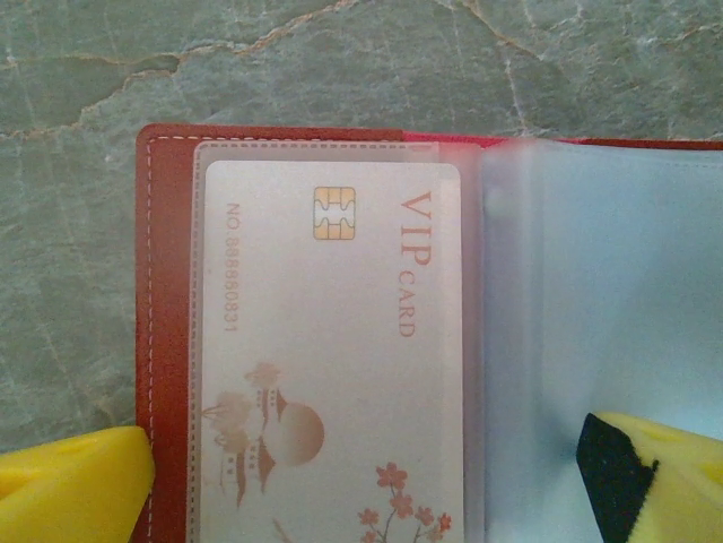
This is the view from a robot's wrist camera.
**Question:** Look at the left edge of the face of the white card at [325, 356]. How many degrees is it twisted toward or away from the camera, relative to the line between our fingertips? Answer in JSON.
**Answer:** {"direction": "toward", "degrees": 2}

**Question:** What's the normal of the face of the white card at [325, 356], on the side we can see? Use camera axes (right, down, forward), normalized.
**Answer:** [0.02, -0.05, -1.00]

